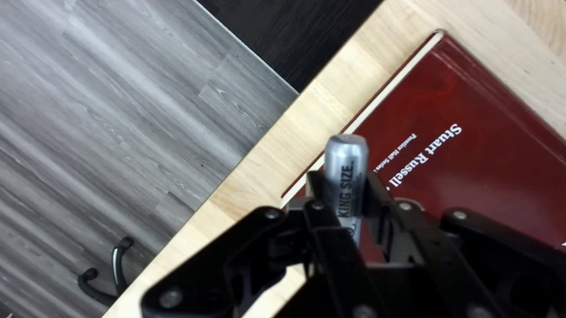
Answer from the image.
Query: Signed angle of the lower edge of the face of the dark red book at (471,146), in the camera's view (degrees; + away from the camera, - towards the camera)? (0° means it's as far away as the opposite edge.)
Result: 23
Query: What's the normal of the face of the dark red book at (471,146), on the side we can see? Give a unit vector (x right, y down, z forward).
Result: [-0.22, 0.41, -0.89]
